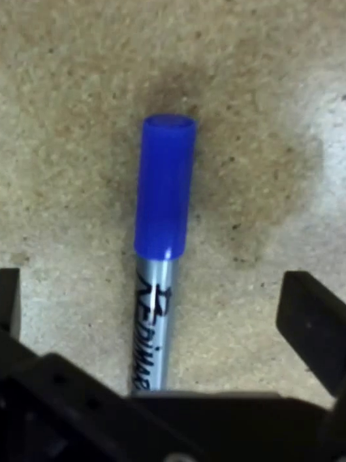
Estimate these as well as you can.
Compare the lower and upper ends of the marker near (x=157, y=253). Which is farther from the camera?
The lower end.
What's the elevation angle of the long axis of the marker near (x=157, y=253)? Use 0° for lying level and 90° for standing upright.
1 degree.
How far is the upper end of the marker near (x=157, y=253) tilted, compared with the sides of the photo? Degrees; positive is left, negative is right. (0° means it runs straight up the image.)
-4
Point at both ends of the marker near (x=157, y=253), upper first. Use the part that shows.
(x=168, y=114) and (x=146, y=394)
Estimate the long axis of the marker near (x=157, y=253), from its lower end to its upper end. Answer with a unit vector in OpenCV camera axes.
x=0.08, y=-0.85, z=-0.52
